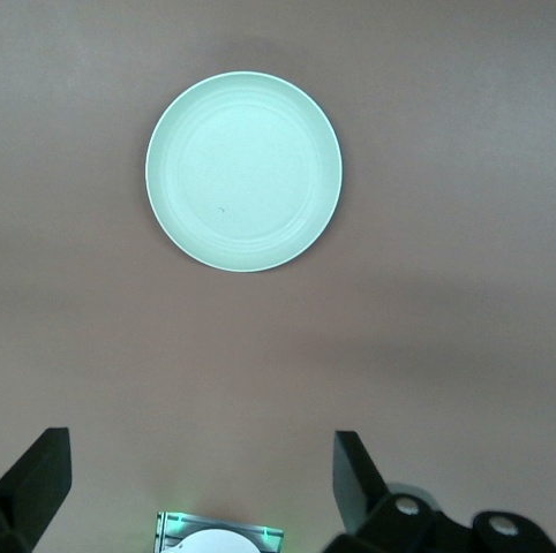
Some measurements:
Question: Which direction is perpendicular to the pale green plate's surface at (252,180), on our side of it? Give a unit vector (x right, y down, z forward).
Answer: [0.04, 0.26, -0.96]

